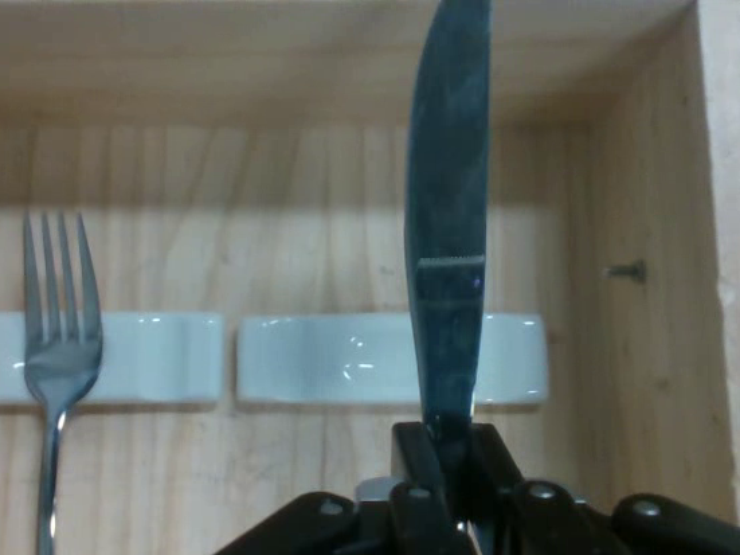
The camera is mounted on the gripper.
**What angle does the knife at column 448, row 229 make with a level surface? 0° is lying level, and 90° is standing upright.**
21°

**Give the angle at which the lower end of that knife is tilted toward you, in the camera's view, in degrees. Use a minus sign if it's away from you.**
-5

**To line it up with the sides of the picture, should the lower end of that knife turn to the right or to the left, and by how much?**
Turn it 1° right

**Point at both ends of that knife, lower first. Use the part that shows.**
column 445, row 442 and column 453, row 0

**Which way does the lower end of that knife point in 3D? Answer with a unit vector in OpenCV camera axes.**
[0.00, 0.99, 0.13]

